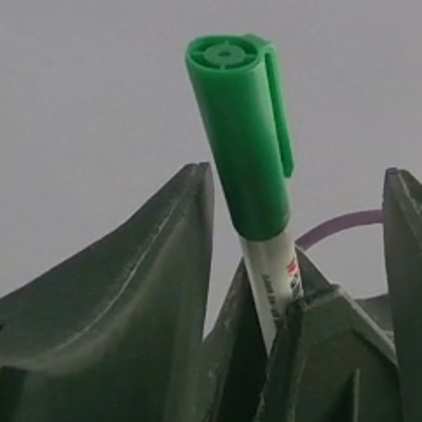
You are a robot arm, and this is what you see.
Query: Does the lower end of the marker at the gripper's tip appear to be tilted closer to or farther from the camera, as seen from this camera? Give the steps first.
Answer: Ends: lower x=285, y=345; upper x=226, y=32
Axis, upper to lower (right, down, forward): [0.17, 0.64, 0.75]
Result: Farther
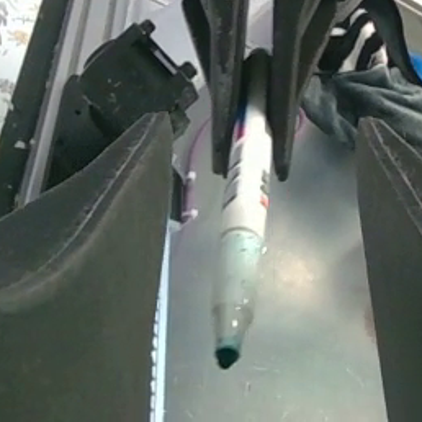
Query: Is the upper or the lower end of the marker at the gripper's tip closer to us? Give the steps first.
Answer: Ends: lower x=229, y=367; upper x=260, y=53
Axis, upper to lower (right, down, forward): [-0.10, 0.62, -0.78]
Result: Lower
